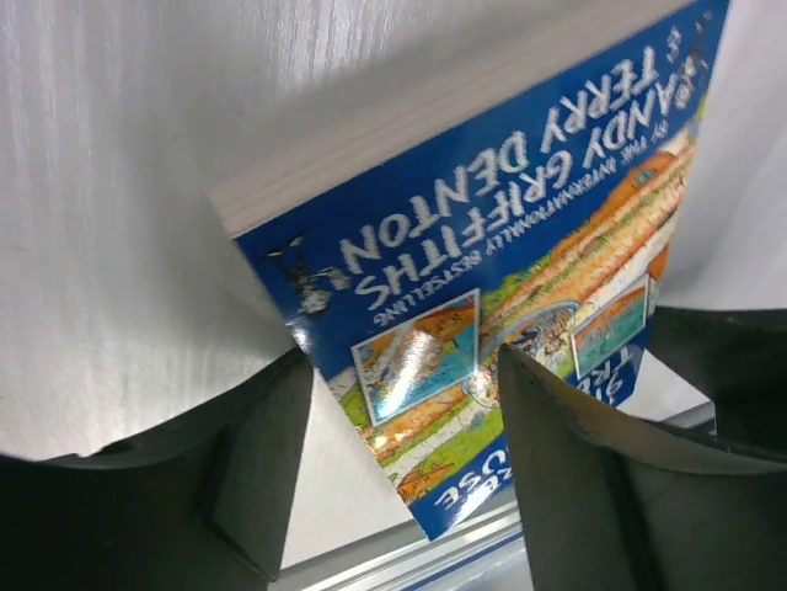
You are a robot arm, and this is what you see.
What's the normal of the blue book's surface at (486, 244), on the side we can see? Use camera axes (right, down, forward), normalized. x=0.44, y=0.57, z=-0.70
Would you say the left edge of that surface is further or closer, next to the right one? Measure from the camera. closer
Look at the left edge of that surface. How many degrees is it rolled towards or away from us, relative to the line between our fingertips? 27 degrees towards
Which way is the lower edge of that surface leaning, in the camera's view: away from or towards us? away
